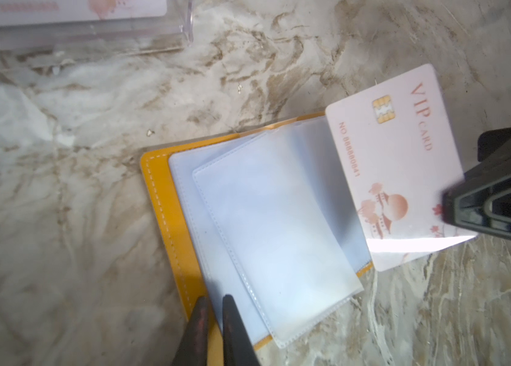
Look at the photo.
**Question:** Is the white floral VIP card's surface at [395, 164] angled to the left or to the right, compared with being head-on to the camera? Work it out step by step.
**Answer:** Normal (right, down, forward): [0.14, 0.03, -0.99]
Result: To the right.

